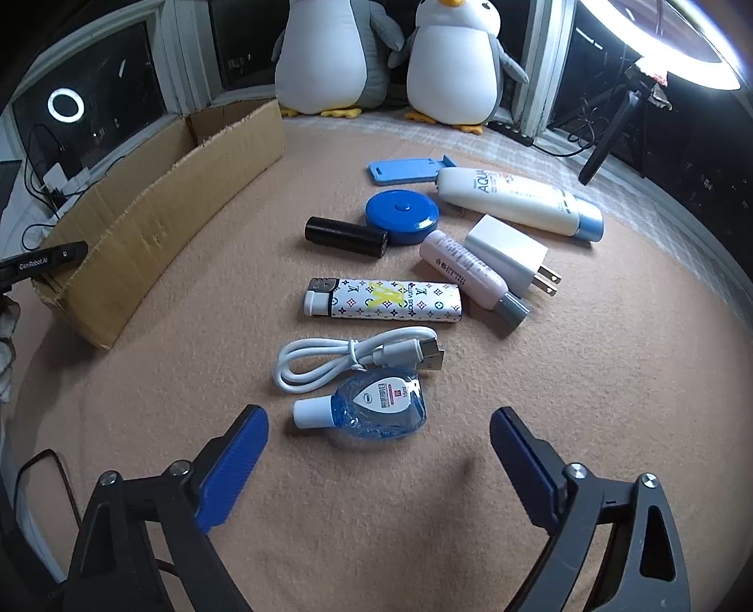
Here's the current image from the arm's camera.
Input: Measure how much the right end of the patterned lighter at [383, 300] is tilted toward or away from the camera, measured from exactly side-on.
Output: toward by 1 degree
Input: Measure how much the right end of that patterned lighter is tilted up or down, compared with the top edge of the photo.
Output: down by 3 degrees
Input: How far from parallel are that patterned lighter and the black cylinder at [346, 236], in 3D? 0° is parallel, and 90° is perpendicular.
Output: 15 degrees
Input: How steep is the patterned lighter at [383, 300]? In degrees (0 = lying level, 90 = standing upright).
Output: 0 degrees
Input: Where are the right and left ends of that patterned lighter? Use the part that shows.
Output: [462, 305] and [304, 296]
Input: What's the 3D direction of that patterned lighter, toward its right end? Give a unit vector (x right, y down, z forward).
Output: (1.00, 0.06, -0.04)
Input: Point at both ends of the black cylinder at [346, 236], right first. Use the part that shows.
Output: [386, 245] and [305, 228]
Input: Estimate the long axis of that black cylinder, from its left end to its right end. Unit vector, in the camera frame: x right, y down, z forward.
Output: (0.95, 0.27, -0.17)
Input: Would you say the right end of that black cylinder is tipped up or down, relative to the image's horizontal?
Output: down
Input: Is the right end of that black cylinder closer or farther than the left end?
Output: closer
